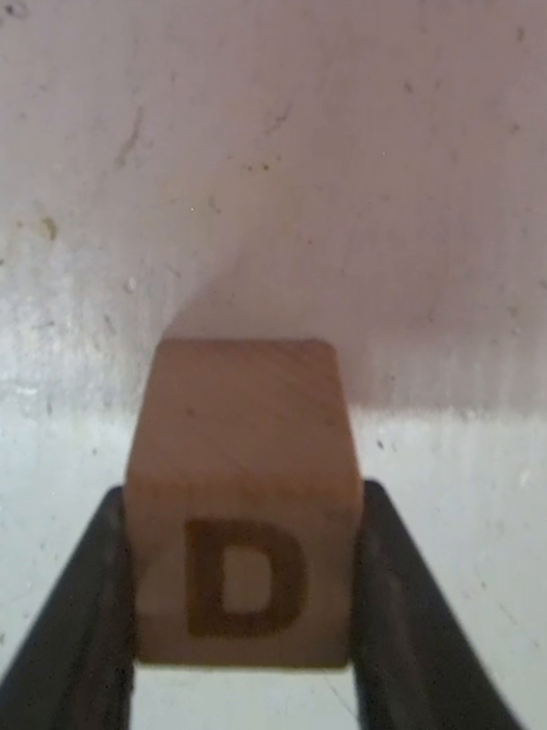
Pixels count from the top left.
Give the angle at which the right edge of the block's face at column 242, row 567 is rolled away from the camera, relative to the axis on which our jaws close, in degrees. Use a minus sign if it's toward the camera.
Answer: 0
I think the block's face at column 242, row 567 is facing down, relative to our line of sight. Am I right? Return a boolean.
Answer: True
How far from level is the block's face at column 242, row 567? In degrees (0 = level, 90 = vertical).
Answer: 4°.
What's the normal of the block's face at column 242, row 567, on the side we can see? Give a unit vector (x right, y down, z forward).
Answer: x=0.01, y=0.48, z=-0.88
